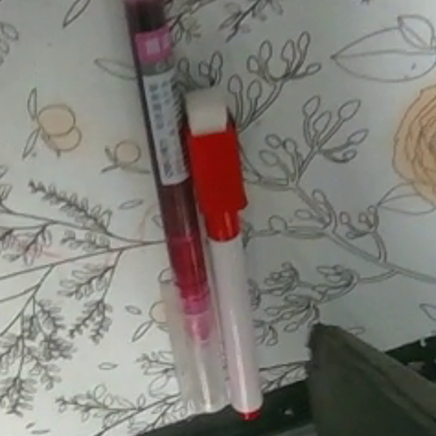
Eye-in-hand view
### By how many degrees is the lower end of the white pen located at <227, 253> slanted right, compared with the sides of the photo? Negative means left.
7

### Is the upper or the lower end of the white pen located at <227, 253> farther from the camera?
Lower

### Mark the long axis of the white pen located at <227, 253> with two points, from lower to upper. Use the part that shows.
<248, 418> and <207, 88>

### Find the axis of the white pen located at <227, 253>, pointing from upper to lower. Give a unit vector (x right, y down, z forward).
x=0.10, y=0.79, z=0.61

